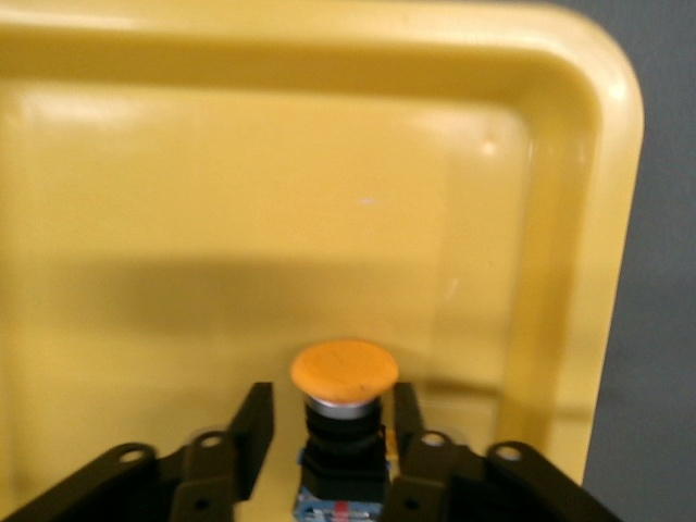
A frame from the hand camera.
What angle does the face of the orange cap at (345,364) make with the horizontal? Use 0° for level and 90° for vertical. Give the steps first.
Normal (right, down, forward): [0.00, -0.89, -0.45]
Up: [-0.05, 0.19, -0.98]
Result: 74°
